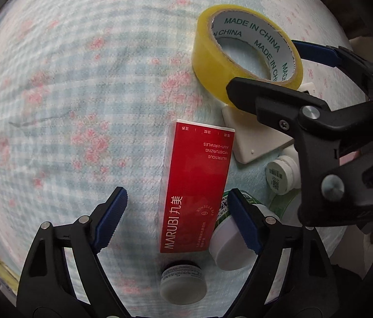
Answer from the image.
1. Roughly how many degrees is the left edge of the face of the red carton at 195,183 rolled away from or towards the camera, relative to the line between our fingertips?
8° towards
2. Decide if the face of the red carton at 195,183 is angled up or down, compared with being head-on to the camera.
down
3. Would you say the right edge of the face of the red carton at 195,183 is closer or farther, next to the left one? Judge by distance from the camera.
farther
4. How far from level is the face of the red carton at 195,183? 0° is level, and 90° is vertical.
2°
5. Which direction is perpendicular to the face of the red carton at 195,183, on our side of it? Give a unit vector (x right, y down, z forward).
[0.20, 0.21, -0.96]
